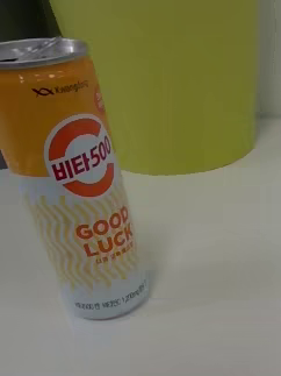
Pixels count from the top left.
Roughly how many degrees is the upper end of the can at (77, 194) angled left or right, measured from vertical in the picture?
15 degrees left
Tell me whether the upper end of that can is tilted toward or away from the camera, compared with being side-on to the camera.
Toward
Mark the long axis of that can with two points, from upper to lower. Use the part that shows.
(33, 37) and (110, 317)
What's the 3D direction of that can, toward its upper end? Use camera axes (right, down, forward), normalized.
x=-0.12, y=-0.92, z=-0.38
